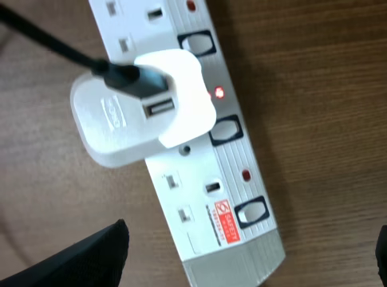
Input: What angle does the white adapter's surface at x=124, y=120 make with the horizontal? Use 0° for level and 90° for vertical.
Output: 3 degrees.
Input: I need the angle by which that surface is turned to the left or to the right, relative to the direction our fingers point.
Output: 0 degrees.
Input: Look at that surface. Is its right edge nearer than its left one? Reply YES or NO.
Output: YES
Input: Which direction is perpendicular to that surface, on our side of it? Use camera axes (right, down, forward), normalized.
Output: (-0.22, 0.13, -0.97)
